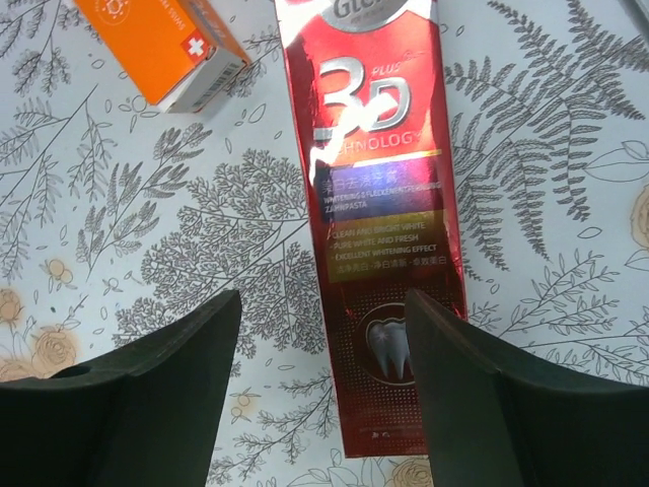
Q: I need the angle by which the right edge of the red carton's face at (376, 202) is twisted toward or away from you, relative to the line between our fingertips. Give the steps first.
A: Normal (right, down, forward): x=-0.18, y=0.16, z=-0.97
Line between the fingertips: x=1.00, y=0.00, z=-0.01
Result: 10° toward.
